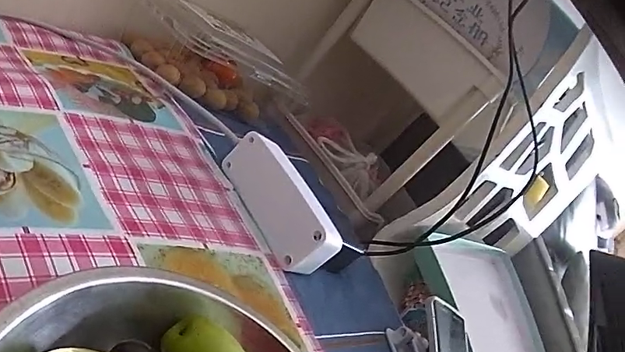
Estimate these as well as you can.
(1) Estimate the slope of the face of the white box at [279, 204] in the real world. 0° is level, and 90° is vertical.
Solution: 83°
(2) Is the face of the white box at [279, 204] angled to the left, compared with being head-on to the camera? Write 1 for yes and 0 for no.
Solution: 1
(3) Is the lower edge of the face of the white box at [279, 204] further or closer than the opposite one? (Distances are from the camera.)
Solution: closer
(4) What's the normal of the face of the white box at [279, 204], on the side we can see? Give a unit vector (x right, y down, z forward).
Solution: [-0.47, -0.28, -0.84]
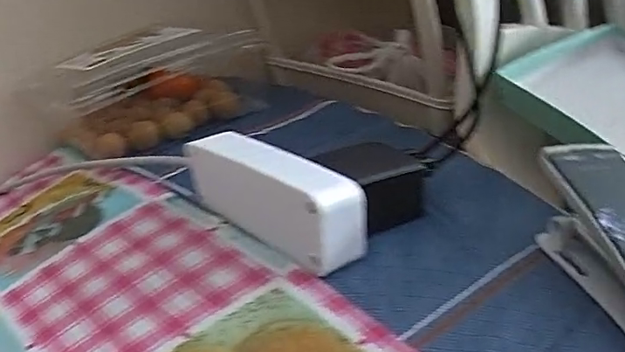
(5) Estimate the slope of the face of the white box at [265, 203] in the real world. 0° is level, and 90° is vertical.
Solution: 83°
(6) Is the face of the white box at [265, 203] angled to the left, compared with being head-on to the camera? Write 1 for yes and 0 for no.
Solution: 1
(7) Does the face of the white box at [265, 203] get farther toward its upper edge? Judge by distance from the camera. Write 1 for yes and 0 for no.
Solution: 0
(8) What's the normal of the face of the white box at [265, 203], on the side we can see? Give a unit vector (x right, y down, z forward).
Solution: [-0.74, 0.28, -0.61]
